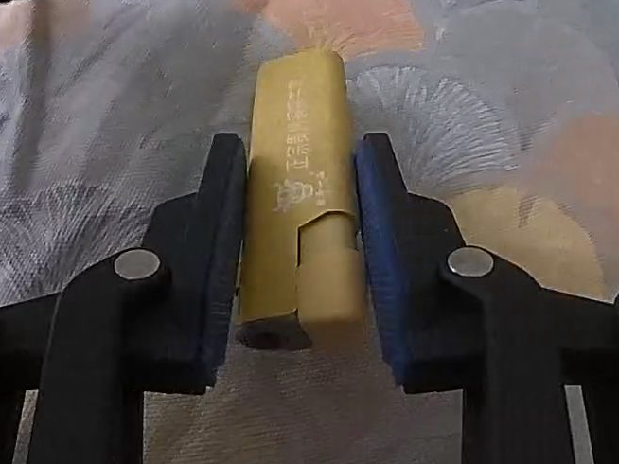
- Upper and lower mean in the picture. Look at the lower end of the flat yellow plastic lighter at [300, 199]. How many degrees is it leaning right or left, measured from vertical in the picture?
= 0°
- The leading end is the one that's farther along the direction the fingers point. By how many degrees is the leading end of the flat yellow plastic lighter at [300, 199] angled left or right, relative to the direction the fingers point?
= right by 1°
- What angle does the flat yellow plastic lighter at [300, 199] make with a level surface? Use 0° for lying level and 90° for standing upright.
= 16°
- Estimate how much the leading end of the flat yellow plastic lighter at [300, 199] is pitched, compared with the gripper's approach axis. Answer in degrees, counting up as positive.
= 16
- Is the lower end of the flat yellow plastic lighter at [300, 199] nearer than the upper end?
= yes
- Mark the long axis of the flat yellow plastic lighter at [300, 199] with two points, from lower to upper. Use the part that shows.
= [300, 348] and [300, 47]
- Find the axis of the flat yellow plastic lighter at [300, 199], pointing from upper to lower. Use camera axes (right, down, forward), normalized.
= (0.01, 0.81, -0.59)
